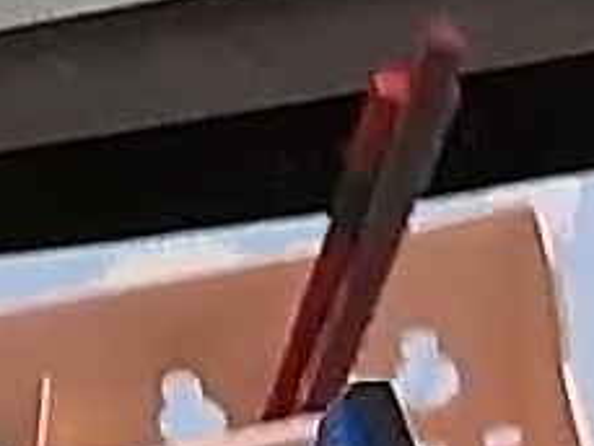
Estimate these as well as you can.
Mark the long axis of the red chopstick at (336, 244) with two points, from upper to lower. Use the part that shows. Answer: (396, 63) and (273, 423)
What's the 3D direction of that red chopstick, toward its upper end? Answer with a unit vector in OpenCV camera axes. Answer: x=0.23, y=-0.74, z=-0.62
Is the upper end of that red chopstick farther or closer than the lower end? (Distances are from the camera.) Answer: closer
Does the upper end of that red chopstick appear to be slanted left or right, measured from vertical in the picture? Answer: right
